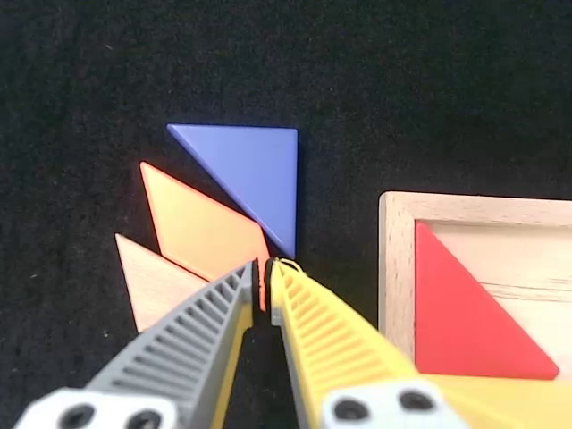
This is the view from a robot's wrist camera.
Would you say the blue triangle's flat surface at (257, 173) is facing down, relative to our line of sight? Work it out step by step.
Normal (right, down, forward): x=0.03, y=-0.16, z=-0.99
Result: No.

